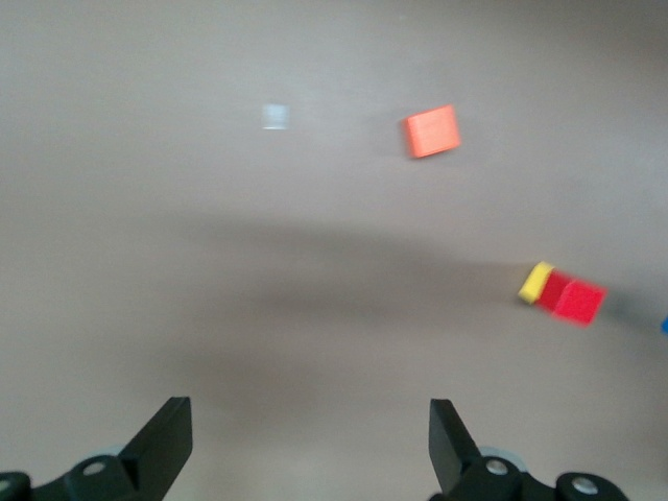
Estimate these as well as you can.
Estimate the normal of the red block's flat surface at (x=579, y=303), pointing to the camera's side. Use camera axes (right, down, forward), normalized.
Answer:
(-0.01, 0.20, -0.98)
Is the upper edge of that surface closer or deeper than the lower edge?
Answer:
closer
